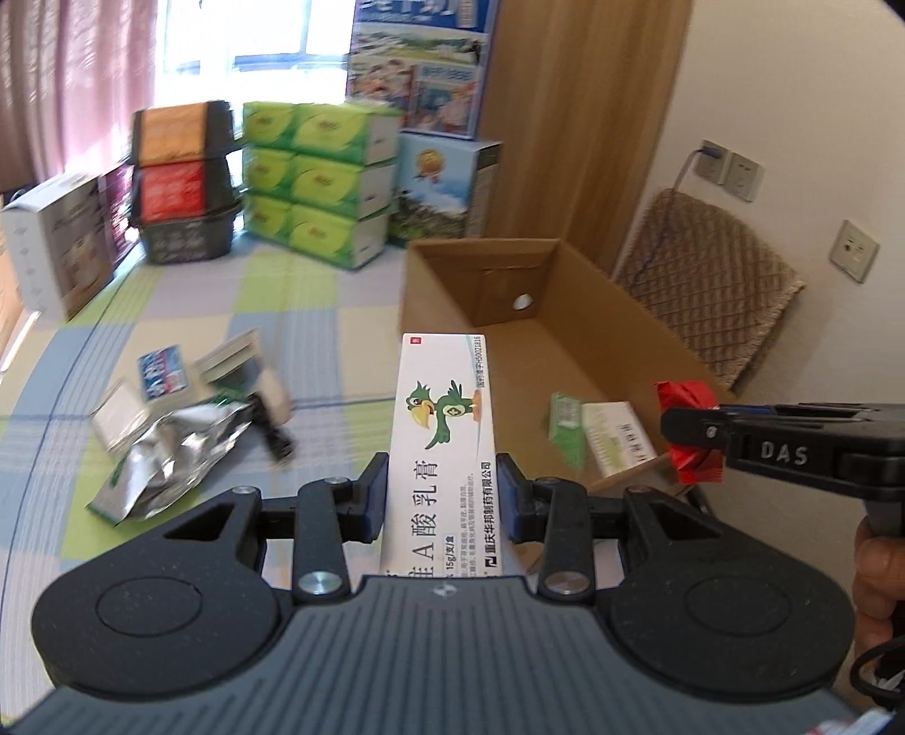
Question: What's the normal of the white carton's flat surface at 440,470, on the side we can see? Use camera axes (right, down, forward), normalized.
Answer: [0.01, -0.65, -0.76]

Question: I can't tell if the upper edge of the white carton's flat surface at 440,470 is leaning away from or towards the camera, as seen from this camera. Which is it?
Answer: away

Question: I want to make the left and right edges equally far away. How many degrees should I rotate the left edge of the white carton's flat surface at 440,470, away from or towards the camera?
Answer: turn it 1° towards the camera

